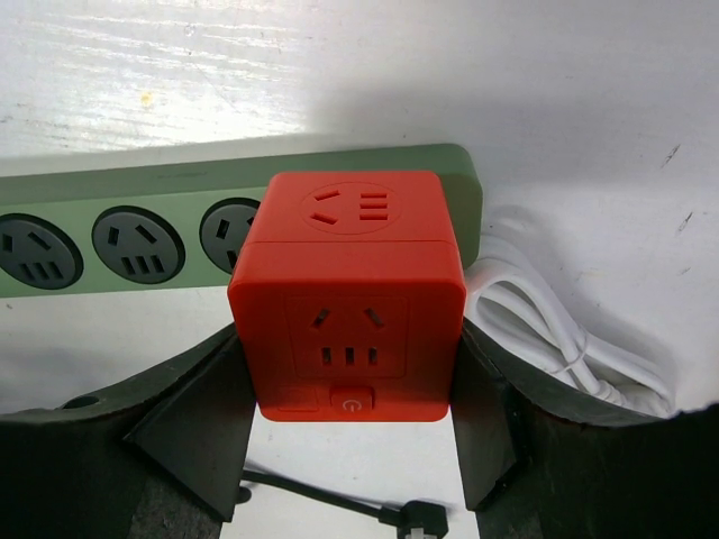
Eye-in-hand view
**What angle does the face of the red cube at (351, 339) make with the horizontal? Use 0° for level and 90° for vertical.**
1°

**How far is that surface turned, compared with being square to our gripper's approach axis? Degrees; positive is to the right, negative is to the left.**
1

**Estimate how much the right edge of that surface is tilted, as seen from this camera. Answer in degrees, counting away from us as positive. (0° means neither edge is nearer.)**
-2

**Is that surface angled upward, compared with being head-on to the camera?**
no

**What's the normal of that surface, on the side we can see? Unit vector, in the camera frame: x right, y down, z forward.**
[-0.02, 0.58, -0.82]

